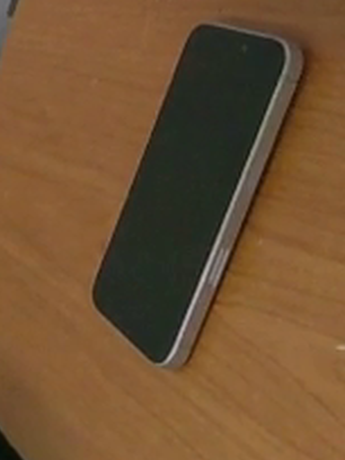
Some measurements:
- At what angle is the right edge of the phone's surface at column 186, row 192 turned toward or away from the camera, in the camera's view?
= 54° toward the camera
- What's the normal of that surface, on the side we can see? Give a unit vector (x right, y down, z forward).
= (-0.79, -0.21, -0.57)
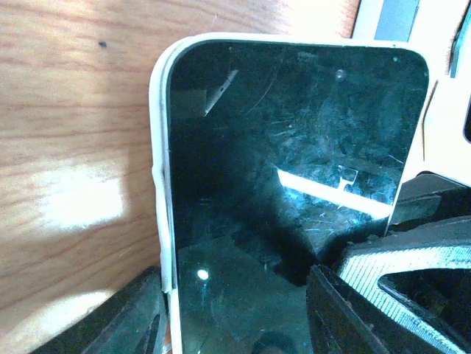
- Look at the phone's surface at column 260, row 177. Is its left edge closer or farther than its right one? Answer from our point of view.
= Closer
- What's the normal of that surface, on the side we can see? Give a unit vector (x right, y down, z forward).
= (0.31, 0.34, -0.89)
